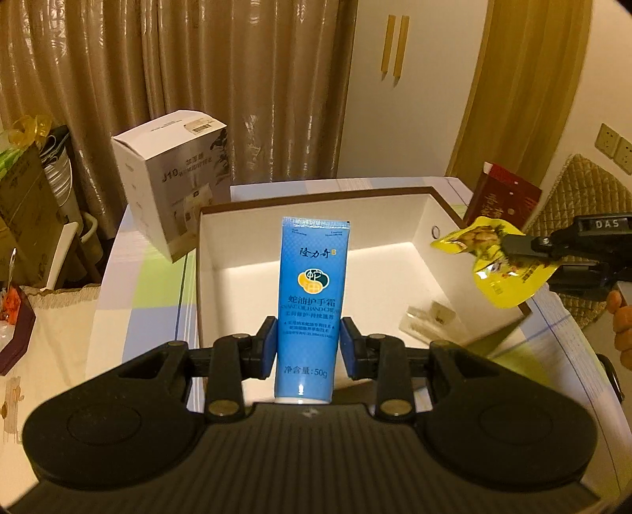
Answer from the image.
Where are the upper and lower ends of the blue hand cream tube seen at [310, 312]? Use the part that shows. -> [319, 218] and [301, 405]
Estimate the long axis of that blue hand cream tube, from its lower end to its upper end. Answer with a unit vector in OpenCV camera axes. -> [0.10, -1.00, -0.01]
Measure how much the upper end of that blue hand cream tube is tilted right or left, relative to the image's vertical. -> right by 6 deg
